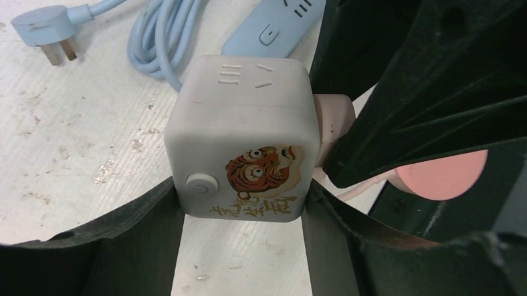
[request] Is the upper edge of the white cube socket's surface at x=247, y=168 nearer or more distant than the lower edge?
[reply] nearer
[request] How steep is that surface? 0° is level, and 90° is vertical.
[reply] 39°
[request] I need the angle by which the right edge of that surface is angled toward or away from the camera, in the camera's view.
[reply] toward the camera by 3°
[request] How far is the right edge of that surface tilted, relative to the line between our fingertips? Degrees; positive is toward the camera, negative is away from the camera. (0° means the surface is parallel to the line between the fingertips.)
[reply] 1
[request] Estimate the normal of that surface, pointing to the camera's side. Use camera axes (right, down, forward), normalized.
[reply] (0.00, 0.63, -0.78)
